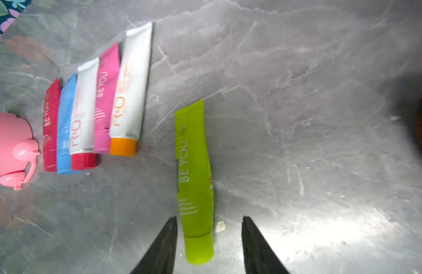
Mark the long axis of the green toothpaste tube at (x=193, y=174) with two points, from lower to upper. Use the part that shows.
(x=200, y=264) and (x=187, y=100)

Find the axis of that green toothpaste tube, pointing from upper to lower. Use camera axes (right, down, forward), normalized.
(0.11, 0.97, -0.20)

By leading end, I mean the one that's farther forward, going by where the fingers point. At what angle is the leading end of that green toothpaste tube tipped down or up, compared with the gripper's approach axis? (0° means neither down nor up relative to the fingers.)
Up by 52 deg.

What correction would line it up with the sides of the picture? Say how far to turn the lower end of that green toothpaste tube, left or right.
Turn it left by 4 deg.

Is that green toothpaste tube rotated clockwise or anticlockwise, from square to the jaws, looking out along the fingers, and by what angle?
Anticlockwise by 8 deg.

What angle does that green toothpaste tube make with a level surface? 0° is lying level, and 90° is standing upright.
4 deg.

